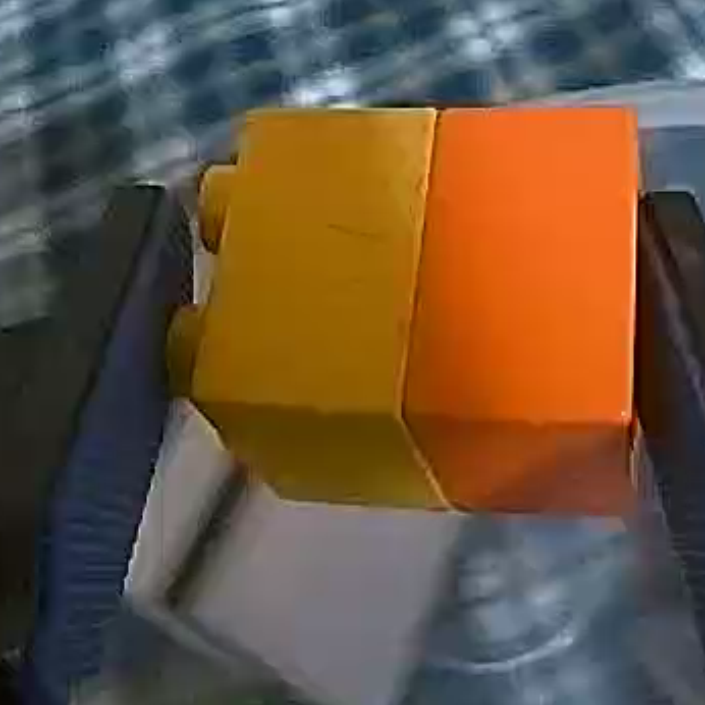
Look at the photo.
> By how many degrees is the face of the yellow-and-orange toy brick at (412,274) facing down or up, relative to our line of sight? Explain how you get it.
Normal (right, down, forward): x=-0.19, y=-0.35, z=-0.92
Result: 25 degrees up.
